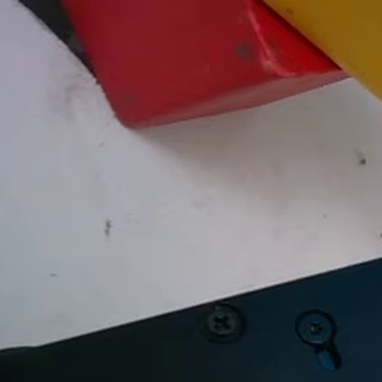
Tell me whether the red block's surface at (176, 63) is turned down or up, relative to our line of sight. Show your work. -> Normal (right, down, forward): x=-0.70, y=0.32, z=-0.64
Result: Down.
